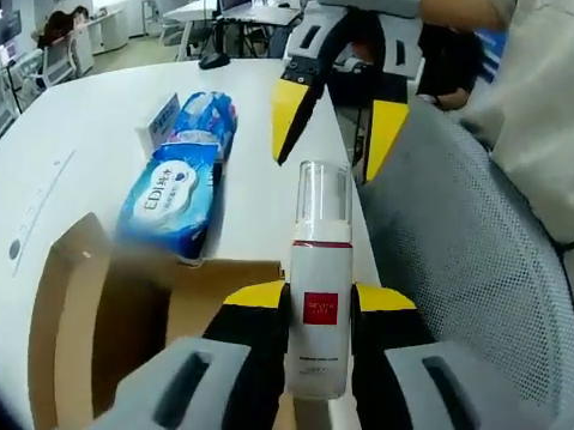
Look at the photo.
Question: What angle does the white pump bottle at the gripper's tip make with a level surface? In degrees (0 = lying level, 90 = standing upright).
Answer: 25 deg

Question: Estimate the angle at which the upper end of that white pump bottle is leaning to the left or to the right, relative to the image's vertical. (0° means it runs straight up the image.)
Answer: 3 deg right

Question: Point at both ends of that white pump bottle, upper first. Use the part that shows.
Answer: [326, 161] and [315, 400]

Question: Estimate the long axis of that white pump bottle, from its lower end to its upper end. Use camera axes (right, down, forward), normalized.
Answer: x=0.08, y=-0.98, z=0.18

